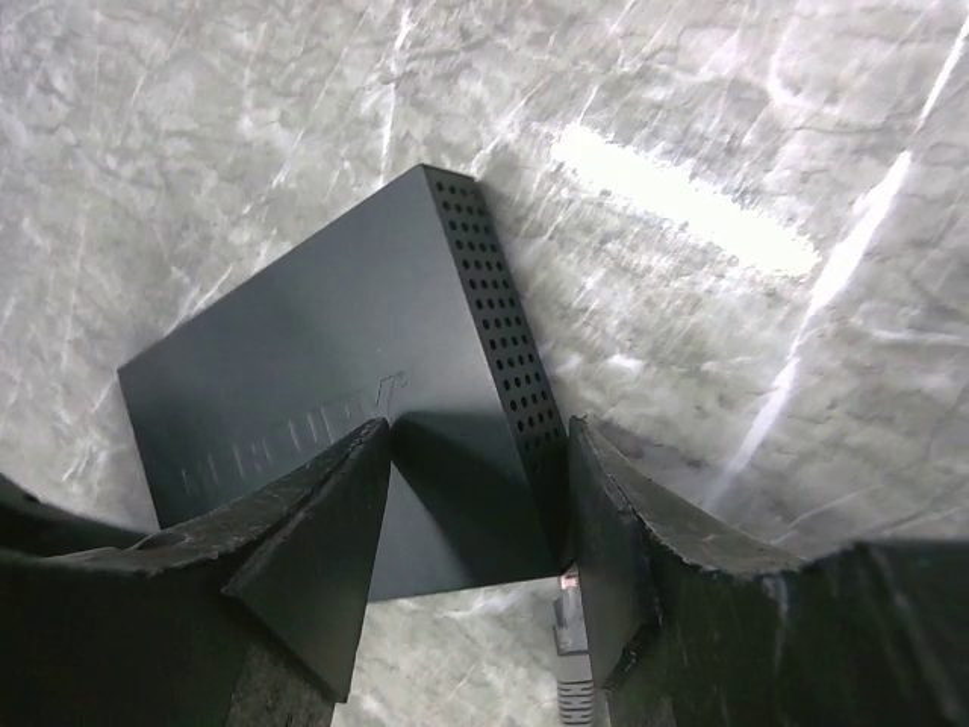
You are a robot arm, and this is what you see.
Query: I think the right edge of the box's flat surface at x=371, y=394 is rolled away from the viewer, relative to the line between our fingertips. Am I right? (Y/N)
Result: N
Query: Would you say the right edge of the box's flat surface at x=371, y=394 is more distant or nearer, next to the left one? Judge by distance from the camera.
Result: Nearer.
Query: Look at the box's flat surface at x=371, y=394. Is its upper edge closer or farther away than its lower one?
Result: Closer.
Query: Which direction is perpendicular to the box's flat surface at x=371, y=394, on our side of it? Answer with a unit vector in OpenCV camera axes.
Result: [-0.54, 0.09, -0.84]
